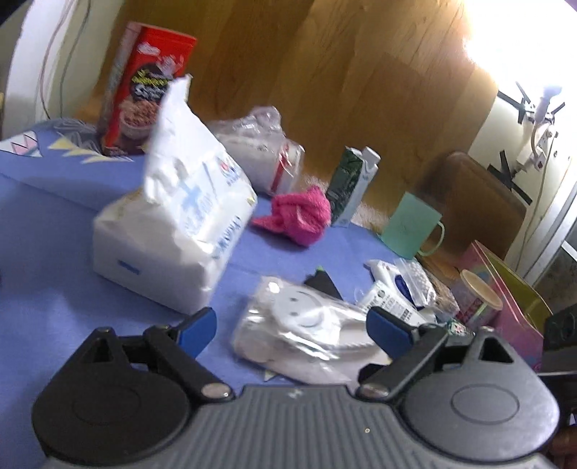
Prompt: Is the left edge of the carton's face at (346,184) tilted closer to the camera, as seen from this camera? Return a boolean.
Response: false

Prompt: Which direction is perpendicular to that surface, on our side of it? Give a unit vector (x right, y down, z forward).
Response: (-0.78, -0.05, -0.62)

